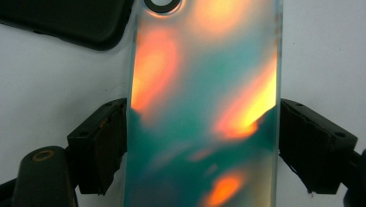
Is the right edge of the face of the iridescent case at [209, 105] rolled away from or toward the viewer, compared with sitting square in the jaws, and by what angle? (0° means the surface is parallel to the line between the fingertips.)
1° toward

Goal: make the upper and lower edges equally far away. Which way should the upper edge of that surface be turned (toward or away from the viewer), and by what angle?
turn it 4° toward the viewer

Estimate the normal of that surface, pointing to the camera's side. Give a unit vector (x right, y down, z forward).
x=-0.02, y=-0.07, z=-1.00

